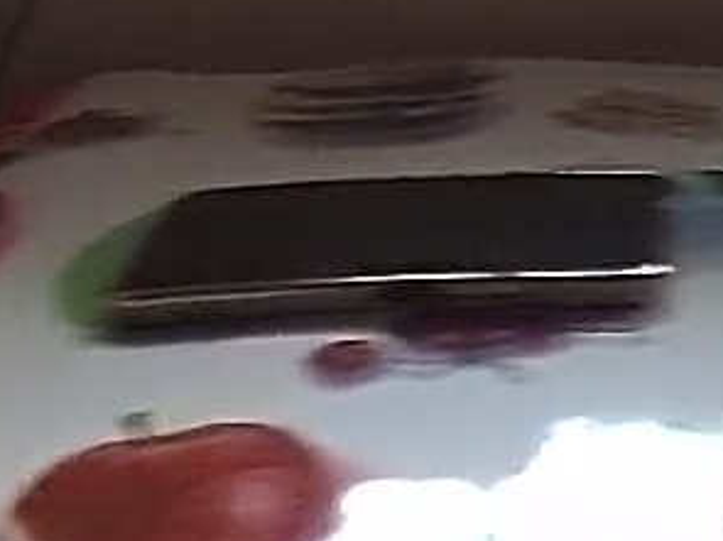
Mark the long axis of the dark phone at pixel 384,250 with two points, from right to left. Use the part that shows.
673,238 and 97,277

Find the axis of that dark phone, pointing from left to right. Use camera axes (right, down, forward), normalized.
(0.98, -0.04, -0.19)

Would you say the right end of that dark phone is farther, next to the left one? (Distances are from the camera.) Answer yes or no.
No

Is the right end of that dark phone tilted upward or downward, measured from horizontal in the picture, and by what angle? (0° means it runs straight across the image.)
4 degrees up

